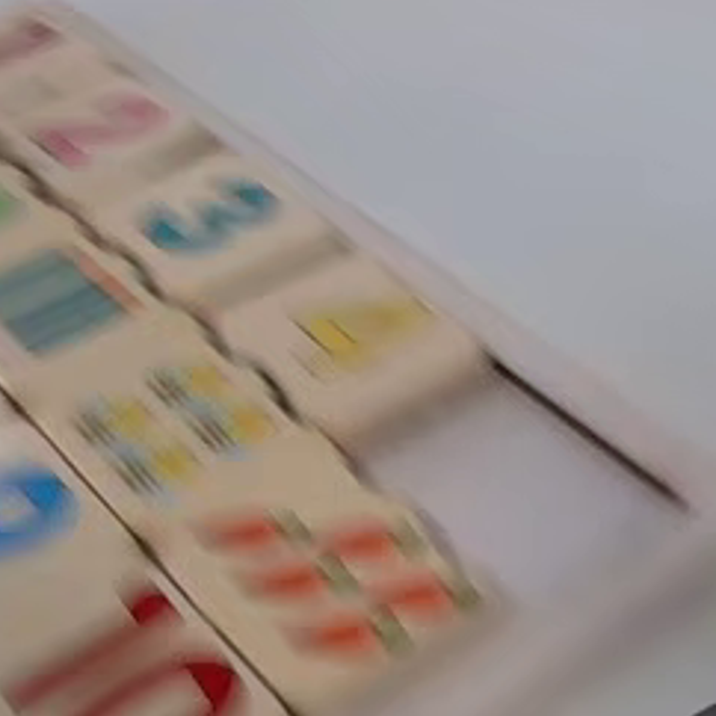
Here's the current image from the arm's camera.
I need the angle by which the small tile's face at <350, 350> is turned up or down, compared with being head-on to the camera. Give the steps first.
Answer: Normal (right, down, forward): [-0.14, -0.78, -0.61]
Result: Up by 52°
